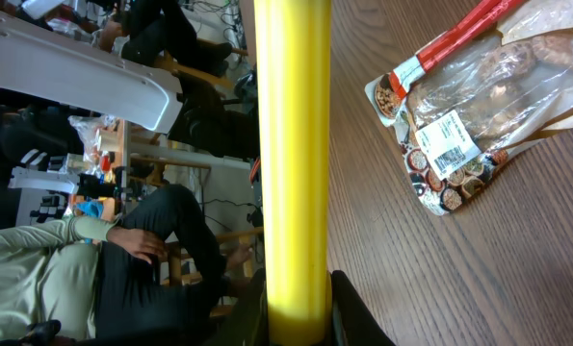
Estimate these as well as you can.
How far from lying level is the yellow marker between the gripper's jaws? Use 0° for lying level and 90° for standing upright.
16°
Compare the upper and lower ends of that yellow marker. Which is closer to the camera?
The upper end
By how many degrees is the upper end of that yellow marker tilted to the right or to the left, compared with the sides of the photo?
1° to the left
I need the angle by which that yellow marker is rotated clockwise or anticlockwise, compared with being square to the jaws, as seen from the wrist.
1° anticlockwise
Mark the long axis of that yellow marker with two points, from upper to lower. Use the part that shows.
293,0 and 300,344
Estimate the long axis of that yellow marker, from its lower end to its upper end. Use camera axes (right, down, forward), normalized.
(-0.03, -0.98, -0.20)
